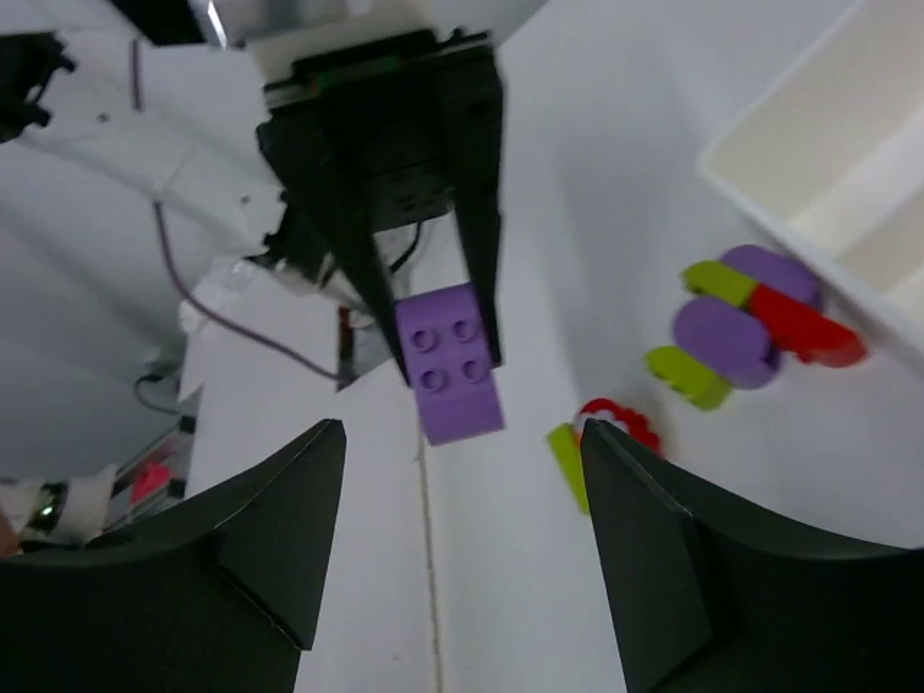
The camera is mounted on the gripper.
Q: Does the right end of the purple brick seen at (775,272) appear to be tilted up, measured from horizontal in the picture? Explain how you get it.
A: Ends: right (827,298); left (727,247)
Result: Nope
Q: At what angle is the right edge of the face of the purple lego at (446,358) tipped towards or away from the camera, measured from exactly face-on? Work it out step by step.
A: Normal (right, down, forward): (-0.07, -0.20, -0.98)
Result: 6° towards
